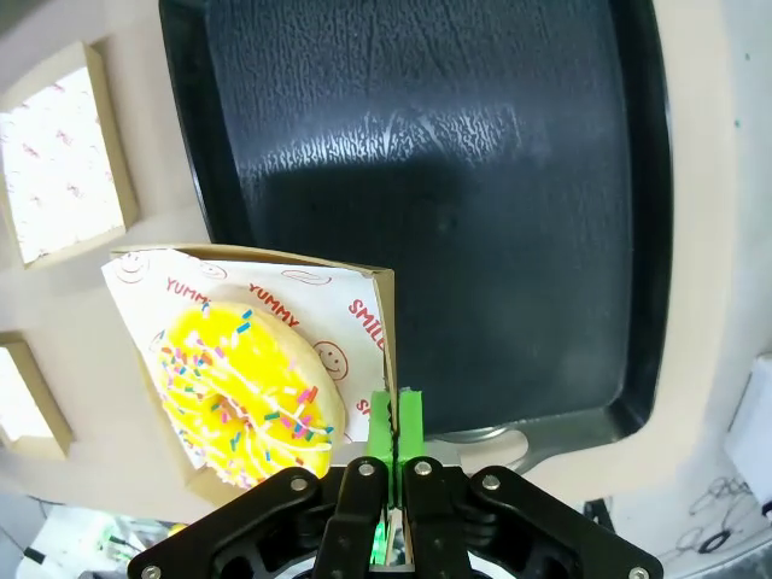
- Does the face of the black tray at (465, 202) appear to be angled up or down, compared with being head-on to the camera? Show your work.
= Normal (right, down, forward): x=-0.06, y=0.38, z=-0.92
Result: Down.
